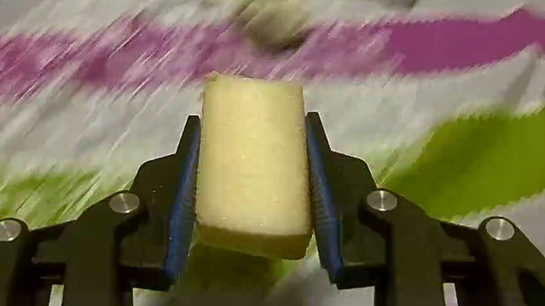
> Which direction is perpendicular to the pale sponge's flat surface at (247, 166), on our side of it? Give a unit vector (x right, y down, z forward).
(0.02, -0.42, -0.91)
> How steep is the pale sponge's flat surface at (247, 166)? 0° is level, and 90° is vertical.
9 degrees
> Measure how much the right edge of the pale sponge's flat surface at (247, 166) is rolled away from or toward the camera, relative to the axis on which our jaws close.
Toward by 2 degrees
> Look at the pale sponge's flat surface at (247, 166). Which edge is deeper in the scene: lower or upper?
Upper
